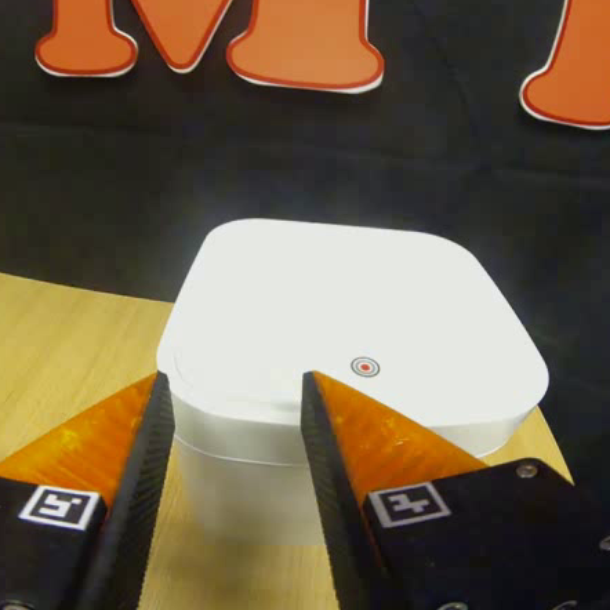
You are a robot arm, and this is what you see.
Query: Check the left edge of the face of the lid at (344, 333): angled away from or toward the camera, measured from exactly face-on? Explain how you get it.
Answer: Normal (right, down, forward): x=0.14, y=-0.78, z=-0.61
Result: toward
